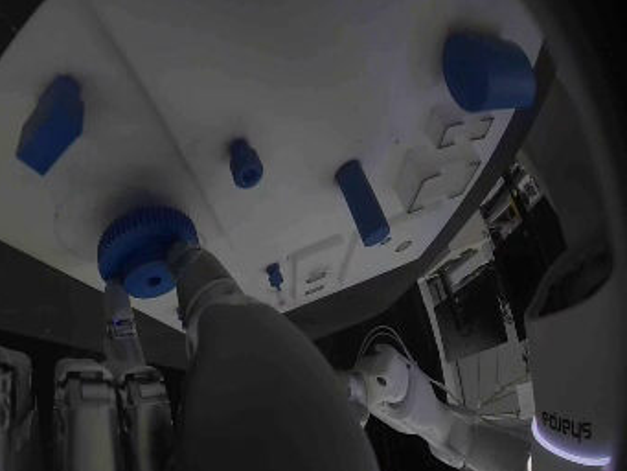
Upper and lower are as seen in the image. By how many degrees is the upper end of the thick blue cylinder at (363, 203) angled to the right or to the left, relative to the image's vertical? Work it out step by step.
Ends: upper (344, 164); lower (379, 244)
Result: 24 degrees left
